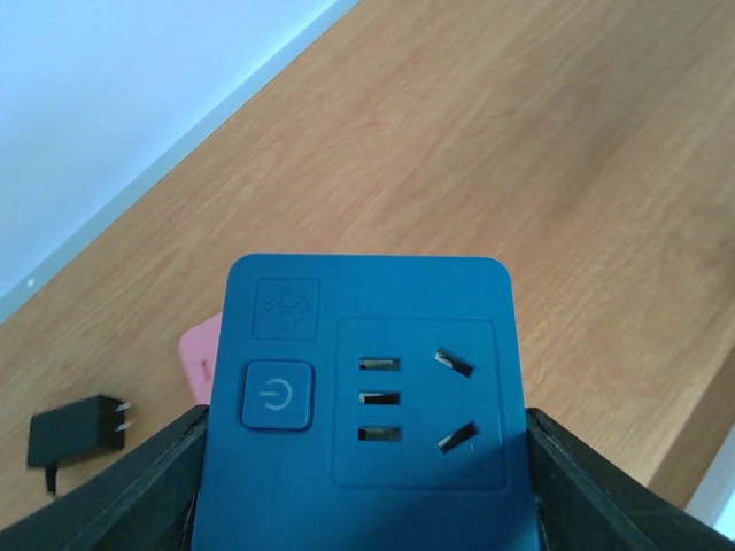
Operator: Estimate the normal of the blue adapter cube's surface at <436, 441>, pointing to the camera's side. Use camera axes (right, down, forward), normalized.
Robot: [-0.01, -0.36, -0.93]
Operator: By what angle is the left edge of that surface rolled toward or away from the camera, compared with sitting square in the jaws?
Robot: 0 deg
